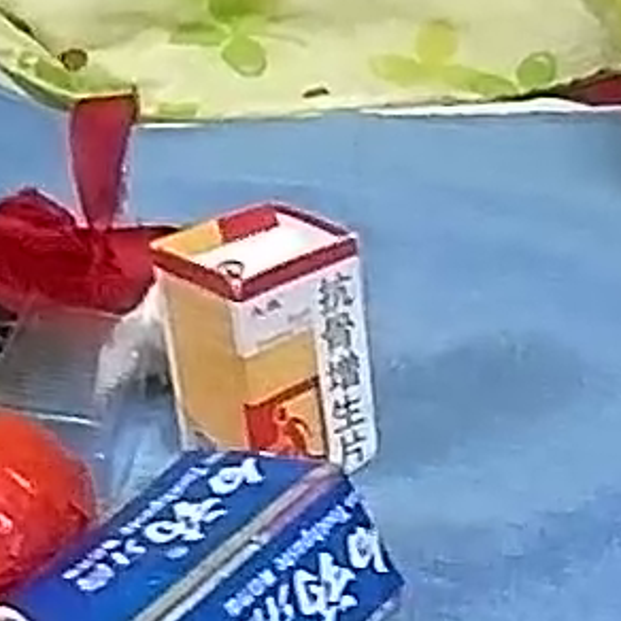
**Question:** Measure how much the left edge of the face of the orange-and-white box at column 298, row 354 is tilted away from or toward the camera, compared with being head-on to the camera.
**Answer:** Toward the camera by 38 degrees.

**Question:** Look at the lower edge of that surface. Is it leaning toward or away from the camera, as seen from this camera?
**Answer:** Away from the camera.

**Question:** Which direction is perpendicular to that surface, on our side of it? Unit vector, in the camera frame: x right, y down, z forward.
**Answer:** (0.60, 0.27, -0.75)

